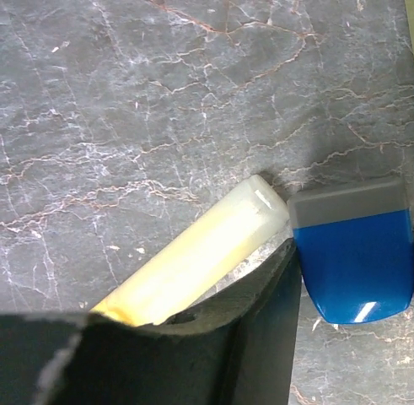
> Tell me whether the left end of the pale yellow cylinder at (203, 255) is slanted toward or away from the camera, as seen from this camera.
away
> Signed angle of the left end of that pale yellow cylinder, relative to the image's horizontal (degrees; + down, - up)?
38
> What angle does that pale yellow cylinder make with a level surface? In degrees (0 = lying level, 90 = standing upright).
1°
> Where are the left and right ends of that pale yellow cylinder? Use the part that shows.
(109, 328) and (279, 196)
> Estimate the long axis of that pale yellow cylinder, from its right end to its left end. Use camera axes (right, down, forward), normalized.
x=-0.72, y=0.60, z=0.35
